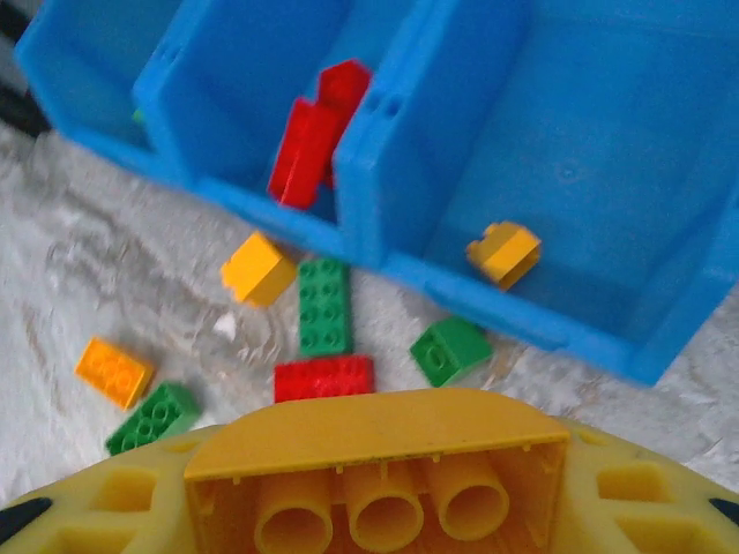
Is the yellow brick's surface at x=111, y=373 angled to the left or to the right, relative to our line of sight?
To the left
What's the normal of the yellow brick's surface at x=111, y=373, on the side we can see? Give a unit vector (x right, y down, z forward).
(-0.33, -0.20, -0.92)
